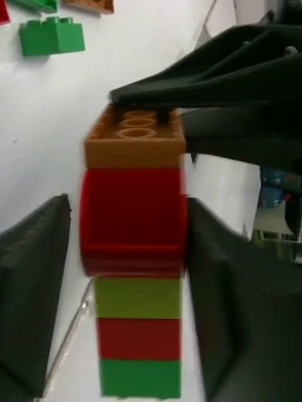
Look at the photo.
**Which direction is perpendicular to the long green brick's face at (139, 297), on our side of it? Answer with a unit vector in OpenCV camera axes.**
(-0.04, 0.38, -0.92)

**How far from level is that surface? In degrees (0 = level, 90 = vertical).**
69°.

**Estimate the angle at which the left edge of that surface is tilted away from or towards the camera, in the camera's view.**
Away by 5°.

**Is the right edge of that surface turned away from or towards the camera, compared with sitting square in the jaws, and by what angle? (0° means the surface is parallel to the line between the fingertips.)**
Towards by 4°.

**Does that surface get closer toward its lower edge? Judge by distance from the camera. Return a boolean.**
False

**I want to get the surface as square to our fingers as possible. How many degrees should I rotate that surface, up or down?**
Turn it down by 34°.

